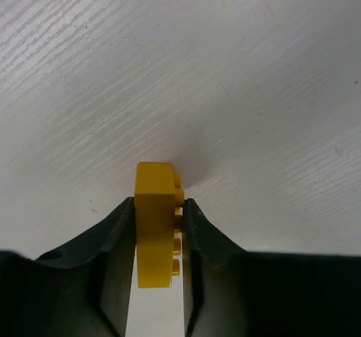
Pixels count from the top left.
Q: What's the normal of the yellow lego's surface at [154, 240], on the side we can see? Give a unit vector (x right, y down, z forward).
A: x=0.10, y=0.43, z=-0.90
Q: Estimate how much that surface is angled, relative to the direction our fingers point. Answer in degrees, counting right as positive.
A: 4
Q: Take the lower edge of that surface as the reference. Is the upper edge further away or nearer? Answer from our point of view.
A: nearer
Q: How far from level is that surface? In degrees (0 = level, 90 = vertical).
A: 4°
